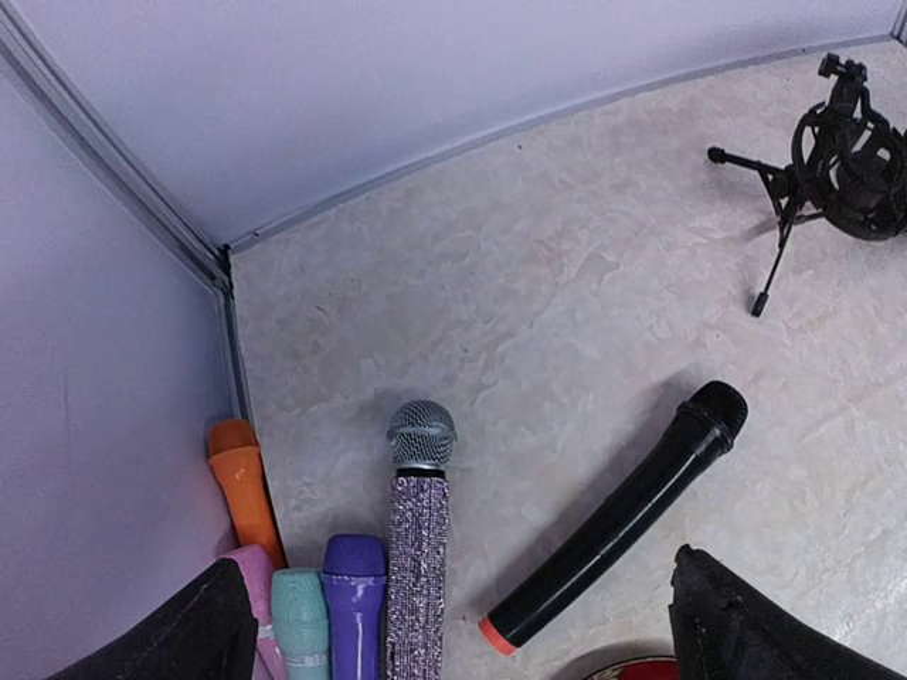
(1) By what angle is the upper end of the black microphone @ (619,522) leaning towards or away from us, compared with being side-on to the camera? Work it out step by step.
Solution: Ends: upper (734,389); lower (490,641)
Axis, lower to upper (right, down, forward): (0.72, -0.69, 0.09)
Result: away by 4°
